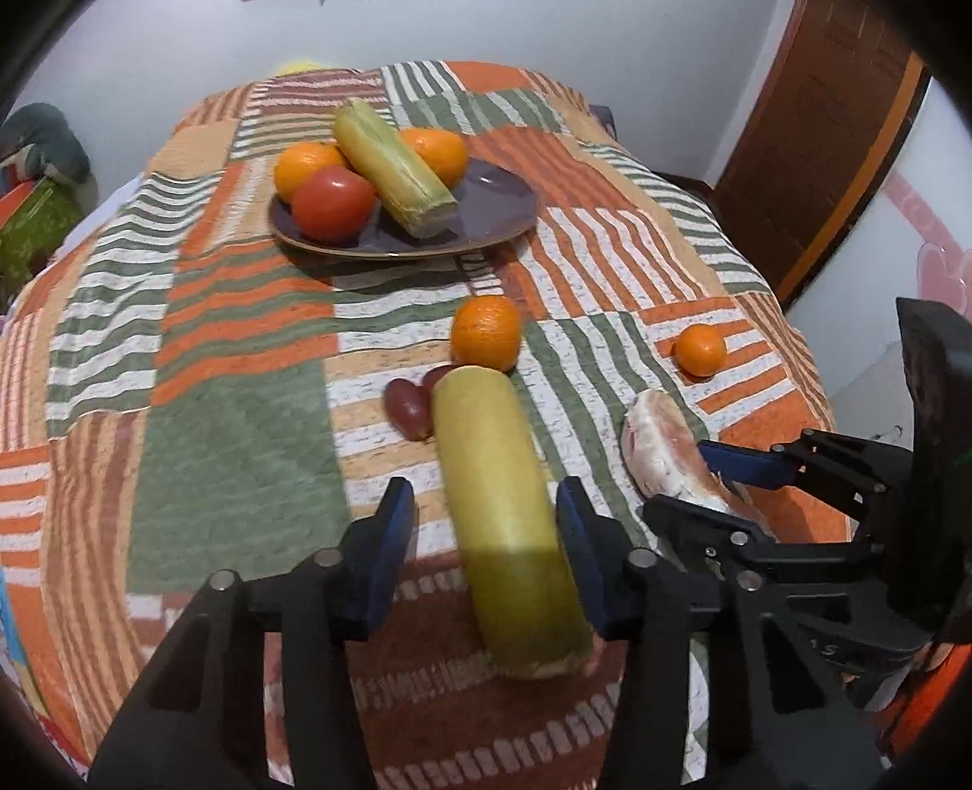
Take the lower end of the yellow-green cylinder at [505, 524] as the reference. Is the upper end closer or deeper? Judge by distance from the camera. Deeper.
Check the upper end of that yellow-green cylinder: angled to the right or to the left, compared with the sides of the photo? Left.
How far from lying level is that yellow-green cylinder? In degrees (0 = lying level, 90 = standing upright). 4 degrees.
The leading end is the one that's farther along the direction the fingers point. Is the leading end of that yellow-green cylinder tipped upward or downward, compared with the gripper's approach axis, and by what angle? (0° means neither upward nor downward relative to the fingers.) 42 degrees up.
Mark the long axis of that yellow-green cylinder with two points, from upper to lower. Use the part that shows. [462, 367] and [550, 677]
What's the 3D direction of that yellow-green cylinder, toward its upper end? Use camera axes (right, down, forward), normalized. (-0.24, -0.82, 0.52)
